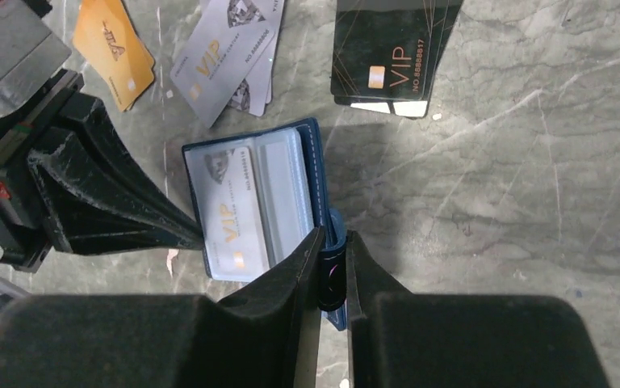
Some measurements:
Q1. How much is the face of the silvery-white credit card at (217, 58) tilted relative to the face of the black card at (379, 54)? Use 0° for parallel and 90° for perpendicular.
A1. 2°

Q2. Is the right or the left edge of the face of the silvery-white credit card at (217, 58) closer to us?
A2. the right edge

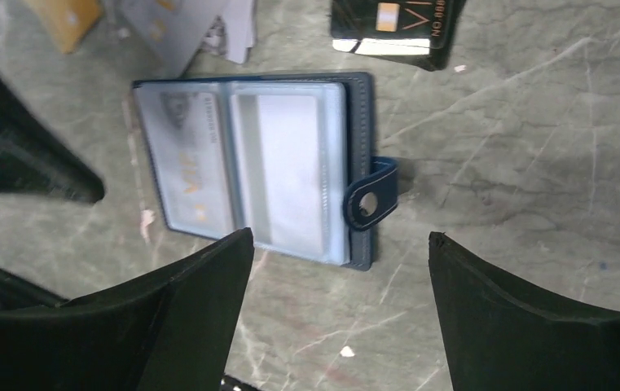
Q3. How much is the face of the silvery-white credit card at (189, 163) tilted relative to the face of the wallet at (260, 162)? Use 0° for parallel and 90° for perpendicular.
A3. 2°

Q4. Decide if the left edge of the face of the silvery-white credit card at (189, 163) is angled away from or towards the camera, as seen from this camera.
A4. away from the camera

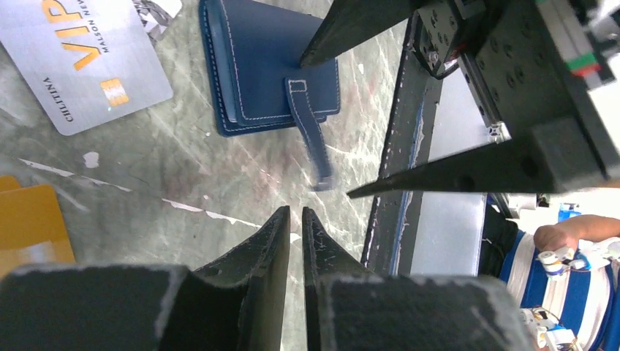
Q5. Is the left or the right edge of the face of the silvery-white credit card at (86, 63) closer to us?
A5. the left edge

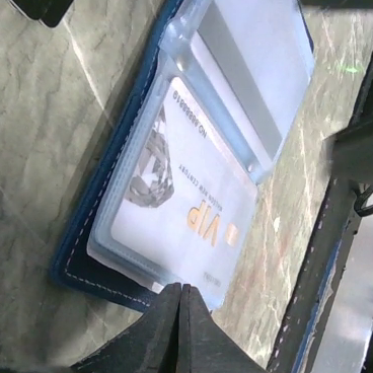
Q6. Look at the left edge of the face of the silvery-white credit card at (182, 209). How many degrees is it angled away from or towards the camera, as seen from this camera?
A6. 57° towards the camera

